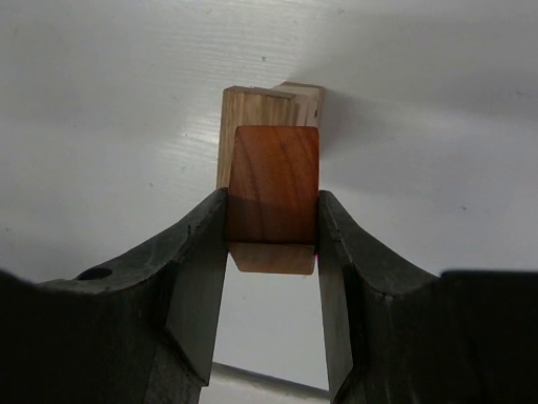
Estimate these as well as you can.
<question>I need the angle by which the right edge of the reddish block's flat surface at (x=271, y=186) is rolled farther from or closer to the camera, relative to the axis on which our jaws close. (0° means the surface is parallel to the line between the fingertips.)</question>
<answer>1 degree closer</answer>
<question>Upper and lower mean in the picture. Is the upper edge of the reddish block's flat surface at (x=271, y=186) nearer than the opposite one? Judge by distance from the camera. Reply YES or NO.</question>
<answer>NO</answer>
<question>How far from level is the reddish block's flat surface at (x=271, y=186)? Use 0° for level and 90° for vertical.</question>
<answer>30 degrees</answer>
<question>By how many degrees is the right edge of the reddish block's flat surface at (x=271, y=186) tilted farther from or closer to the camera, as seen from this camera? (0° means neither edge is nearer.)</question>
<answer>4 degrees closer</answer>
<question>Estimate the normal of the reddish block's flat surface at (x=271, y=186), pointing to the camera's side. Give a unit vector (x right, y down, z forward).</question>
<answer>[-0.08, -0.13, -0.99]</answer>
